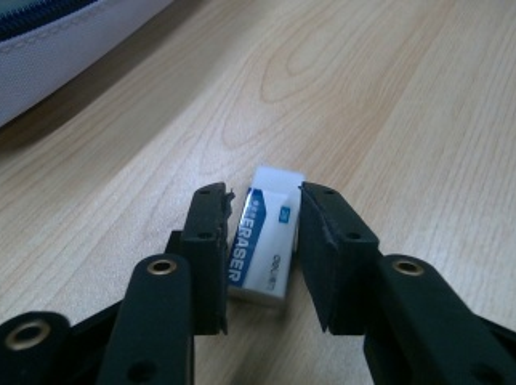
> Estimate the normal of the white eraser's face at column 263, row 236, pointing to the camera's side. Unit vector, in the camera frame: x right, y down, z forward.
[0.11, -0.53, -0.84]
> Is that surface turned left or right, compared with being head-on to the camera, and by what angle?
8° right
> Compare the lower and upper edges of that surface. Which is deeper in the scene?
The upper edge
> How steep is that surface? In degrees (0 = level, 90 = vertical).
2°
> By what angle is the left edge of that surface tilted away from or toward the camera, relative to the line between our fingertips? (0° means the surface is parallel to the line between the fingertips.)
2° toward the camera
